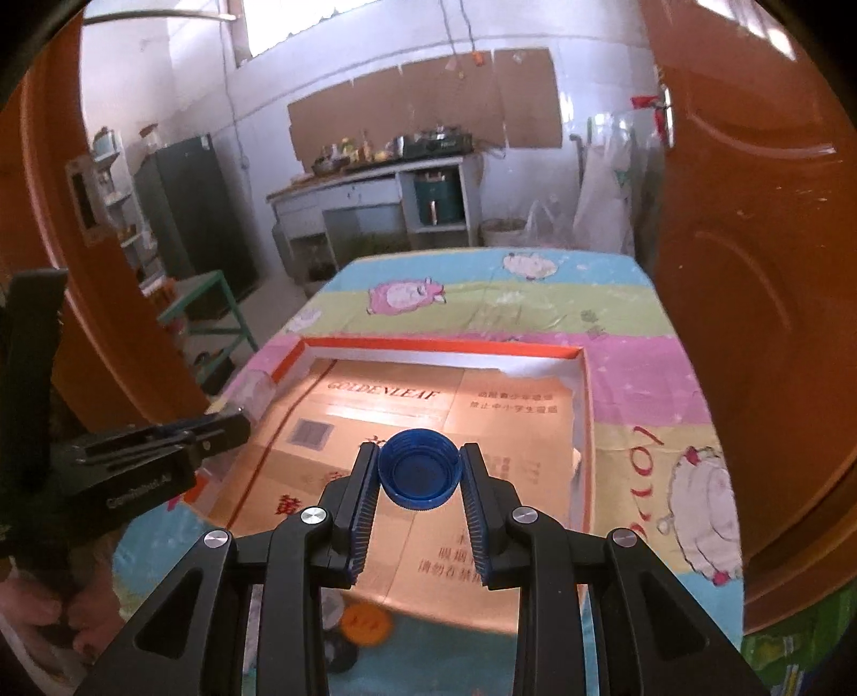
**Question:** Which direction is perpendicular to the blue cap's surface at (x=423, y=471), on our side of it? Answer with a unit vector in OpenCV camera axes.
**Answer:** x=-0.17, y=-0.32, z=-0.93

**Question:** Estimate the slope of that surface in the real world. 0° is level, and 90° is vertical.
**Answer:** 34 deg

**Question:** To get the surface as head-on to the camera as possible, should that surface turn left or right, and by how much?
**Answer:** turn it right by 10 deg

